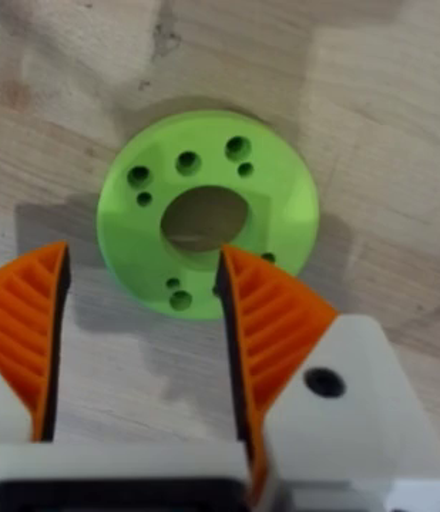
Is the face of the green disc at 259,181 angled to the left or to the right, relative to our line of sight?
Right
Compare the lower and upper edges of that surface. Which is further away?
Lower
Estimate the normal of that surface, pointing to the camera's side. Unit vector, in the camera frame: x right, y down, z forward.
[0.14, 0.42, -0.90]
